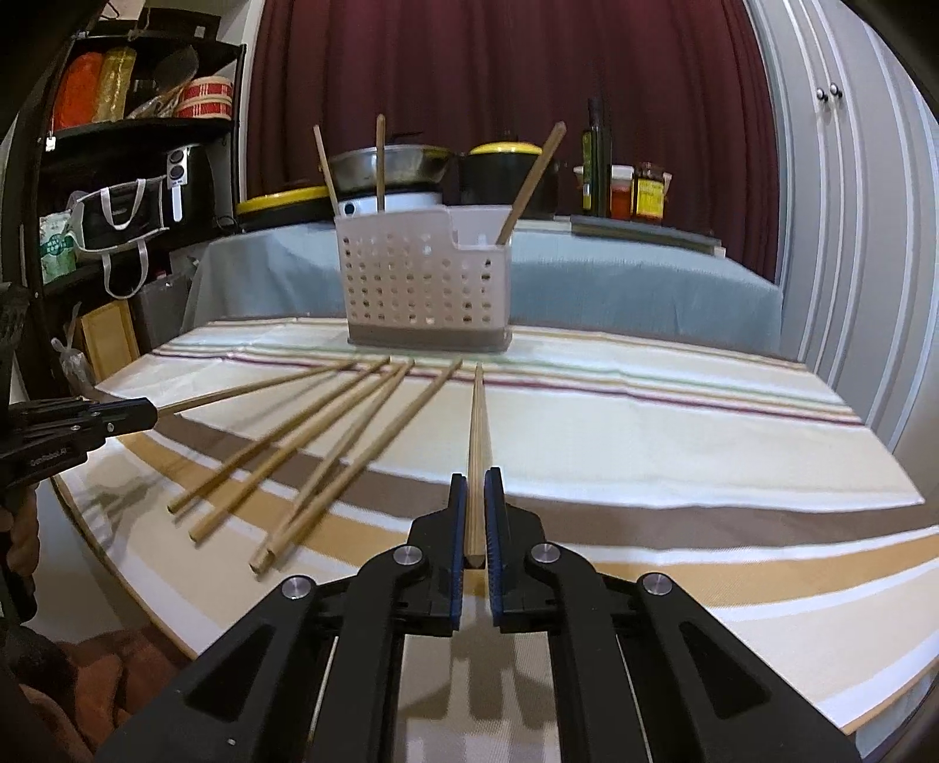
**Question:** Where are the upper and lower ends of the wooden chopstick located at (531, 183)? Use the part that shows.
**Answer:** (564, 122) and (498, 245)

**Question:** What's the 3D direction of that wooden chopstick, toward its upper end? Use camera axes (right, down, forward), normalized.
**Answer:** x=0.33, y=-0.54, z=-0.77

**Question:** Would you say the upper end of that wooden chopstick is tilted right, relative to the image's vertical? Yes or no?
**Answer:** yes

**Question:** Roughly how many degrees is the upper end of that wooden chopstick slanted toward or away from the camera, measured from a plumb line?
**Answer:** toward by 26 deg

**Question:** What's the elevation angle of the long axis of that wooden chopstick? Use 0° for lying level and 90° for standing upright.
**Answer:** 55 deg

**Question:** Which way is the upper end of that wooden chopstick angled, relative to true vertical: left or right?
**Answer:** right

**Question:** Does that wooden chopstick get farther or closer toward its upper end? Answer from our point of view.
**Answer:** closer

